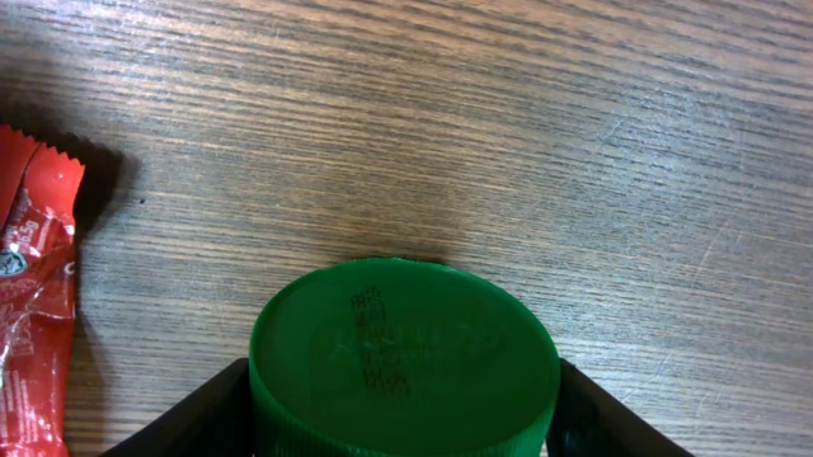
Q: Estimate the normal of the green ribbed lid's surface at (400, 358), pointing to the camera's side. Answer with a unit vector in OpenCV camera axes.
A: (0.09, -0.86, -0.49)
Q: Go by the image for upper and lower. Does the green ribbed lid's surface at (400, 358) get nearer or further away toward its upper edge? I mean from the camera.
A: further away
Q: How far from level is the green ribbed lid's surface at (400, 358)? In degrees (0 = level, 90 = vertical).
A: 84 degrees
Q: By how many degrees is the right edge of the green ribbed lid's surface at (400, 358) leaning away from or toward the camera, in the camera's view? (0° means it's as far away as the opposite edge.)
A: 7 degrees away
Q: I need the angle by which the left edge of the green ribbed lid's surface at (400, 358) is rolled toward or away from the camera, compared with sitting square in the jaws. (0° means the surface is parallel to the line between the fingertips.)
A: 5 degrees toward
